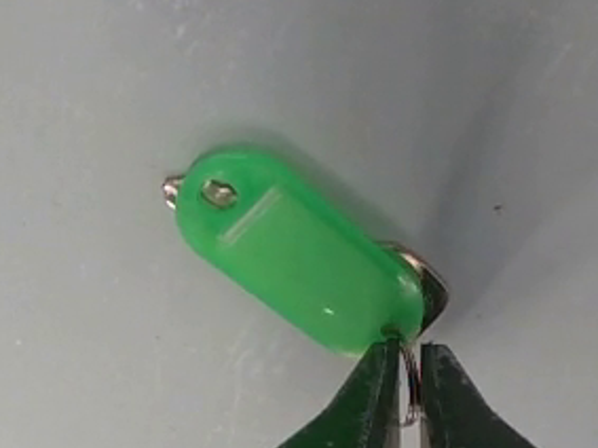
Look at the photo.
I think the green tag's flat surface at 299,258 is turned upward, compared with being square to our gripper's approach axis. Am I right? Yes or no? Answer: yes
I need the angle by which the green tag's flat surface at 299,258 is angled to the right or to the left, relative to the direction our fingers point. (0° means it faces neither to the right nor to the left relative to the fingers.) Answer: 0 deg
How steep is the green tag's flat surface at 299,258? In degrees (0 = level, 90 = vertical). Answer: 5 deg
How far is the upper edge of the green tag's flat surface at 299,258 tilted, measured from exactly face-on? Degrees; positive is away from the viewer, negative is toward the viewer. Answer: -30
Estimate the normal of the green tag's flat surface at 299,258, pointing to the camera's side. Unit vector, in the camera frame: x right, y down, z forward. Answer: [-0.12, 0.46, -0.88]
